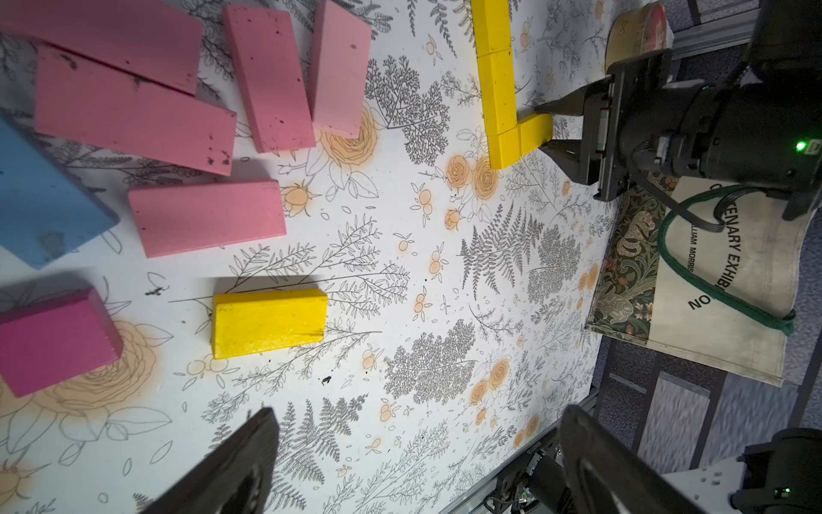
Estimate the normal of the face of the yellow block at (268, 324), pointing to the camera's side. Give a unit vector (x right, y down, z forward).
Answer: (0.61, 0.23, -0.76)
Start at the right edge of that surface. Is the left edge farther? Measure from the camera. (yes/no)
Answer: no
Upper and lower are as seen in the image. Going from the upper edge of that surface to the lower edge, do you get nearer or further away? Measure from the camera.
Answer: further away
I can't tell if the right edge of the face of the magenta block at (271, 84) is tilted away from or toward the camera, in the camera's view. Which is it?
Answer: away
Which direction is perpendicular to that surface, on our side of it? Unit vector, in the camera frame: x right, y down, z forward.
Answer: (0.59, 0.22, -0.77)
